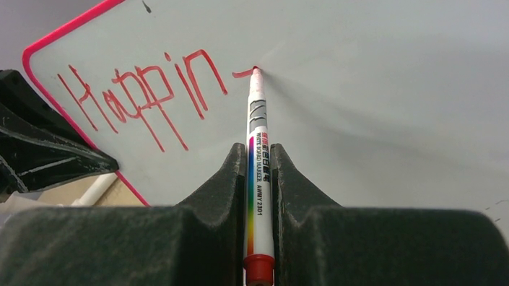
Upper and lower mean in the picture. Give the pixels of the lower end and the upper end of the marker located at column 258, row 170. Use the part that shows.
column 259, row 285 and column 257, row 66
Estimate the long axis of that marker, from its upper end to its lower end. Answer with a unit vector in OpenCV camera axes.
(0.00, 0.60, -0.80)
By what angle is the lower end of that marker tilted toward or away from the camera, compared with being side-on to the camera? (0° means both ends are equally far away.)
Toward by 55°
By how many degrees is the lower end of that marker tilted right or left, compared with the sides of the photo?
Right by 1°
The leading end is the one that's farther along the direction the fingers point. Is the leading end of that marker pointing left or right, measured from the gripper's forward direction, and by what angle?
Left by 1°
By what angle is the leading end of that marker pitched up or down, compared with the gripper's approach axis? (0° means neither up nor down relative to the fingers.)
Down by 14°
